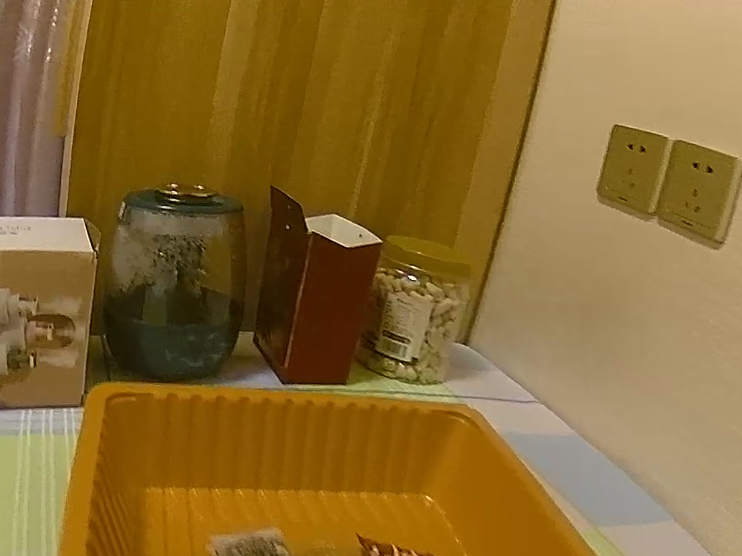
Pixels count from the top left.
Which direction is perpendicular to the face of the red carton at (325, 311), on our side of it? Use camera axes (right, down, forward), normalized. [0.36, 0.30, -0.88]
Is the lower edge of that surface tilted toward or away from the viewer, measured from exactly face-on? away
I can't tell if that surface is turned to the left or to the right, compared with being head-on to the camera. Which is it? right
